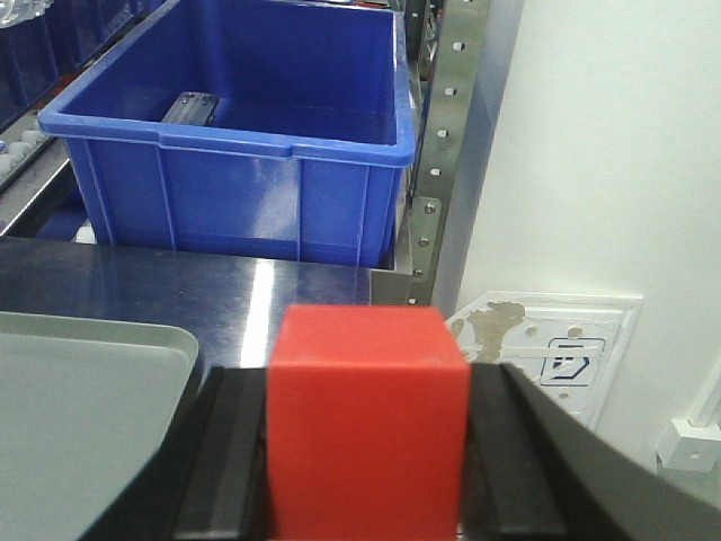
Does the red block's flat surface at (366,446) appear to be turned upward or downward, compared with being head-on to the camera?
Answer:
Down.
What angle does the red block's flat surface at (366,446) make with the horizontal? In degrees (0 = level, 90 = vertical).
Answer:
81°.
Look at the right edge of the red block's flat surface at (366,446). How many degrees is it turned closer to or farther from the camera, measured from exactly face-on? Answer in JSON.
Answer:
{"direction": "farther", "degrees": 7}
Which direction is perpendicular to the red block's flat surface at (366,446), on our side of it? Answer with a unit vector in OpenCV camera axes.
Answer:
(0.09, 0.38, -0.92)
